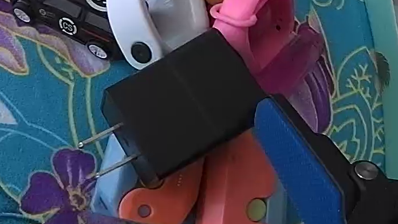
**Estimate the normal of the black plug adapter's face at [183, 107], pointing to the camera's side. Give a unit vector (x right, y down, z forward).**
(0.26, -0.25, -0.93)

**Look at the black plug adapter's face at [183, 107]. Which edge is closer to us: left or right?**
the left edge

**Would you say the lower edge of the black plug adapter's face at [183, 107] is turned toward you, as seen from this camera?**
yes

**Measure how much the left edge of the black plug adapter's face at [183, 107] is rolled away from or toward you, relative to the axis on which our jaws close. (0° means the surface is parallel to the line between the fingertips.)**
toward me by 1°

